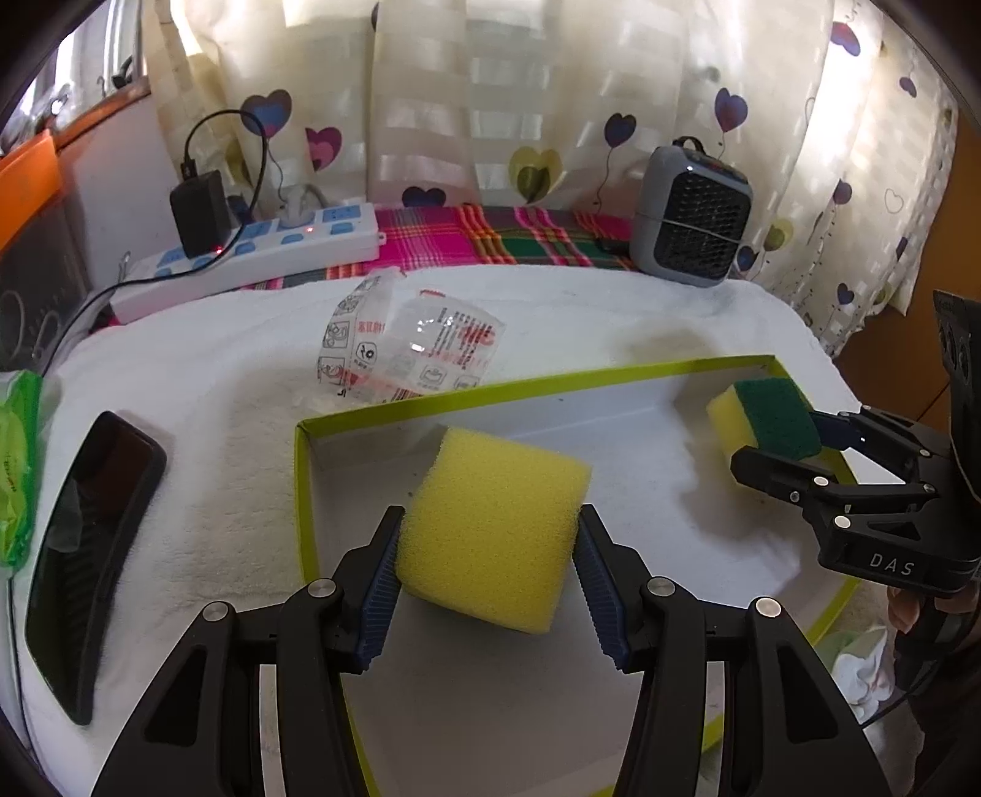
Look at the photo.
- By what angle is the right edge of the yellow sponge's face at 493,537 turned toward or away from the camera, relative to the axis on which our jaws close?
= 7° away
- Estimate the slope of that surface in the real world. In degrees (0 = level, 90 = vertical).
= 0°
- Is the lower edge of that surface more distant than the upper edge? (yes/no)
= no
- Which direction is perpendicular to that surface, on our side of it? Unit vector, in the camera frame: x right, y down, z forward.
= [0.13, -0.64, -0.75]
